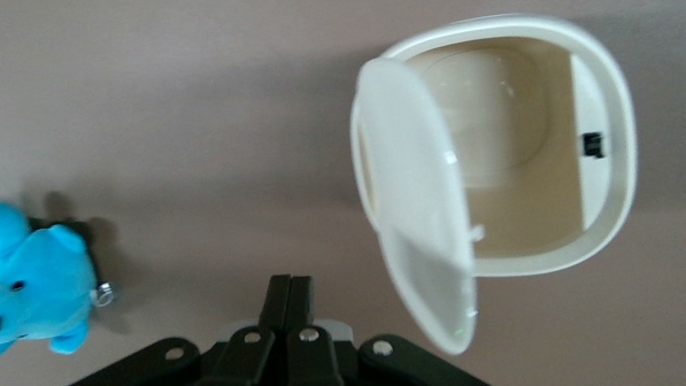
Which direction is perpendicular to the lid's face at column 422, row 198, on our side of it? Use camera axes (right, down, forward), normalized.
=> [-0.94, 0.12, -0.31]
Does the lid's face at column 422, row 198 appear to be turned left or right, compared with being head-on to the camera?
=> left
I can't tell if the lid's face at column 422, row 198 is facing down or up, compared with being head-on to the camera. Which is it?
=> down
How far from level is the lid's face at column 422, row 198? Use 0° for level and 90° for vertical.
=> 55°
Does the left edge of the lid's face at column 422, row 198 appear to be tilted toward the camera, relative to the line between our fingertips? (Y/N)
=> N
